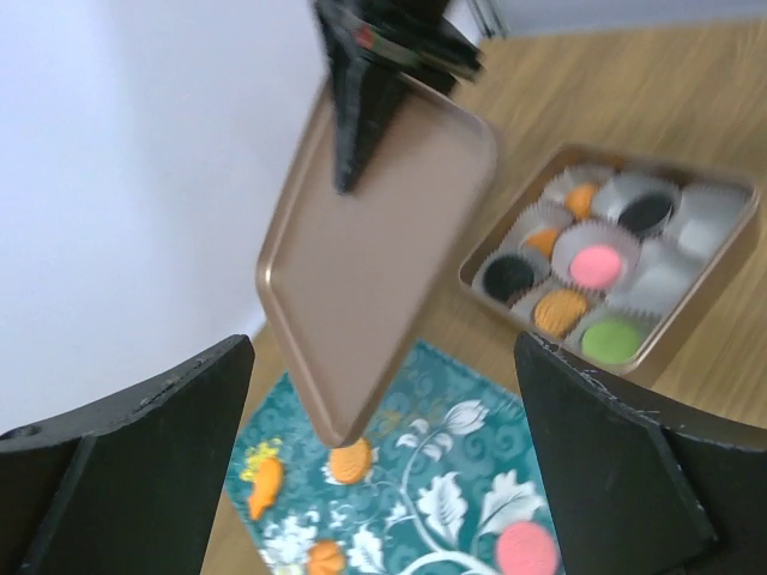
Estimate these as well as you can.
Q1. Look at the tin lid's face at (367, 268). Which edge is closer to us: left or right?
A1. right

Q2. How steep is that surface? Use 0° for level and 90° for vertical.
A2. 26 degrees

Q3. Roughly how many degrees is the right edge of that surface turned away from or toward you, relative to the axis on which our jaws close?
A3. toward by 53 degrees

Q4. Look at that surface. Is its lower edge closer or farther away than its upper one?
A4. closer

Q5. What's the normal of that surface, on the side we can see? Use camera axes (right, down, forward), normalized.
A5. [-0.81, -0.17, -0.57]

